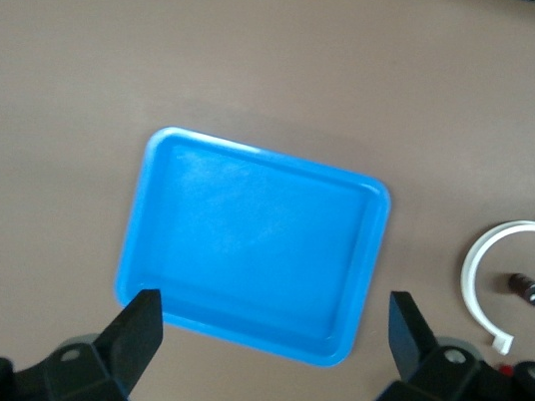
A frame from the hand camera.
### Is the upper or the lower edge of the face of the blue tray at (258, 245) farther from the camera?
the lower edge

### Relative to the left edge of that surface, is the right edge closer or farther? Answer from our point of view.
closer

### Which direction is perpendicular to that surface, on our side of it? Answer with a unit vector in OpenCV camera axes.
[-0.13, 0.12, -0.98]

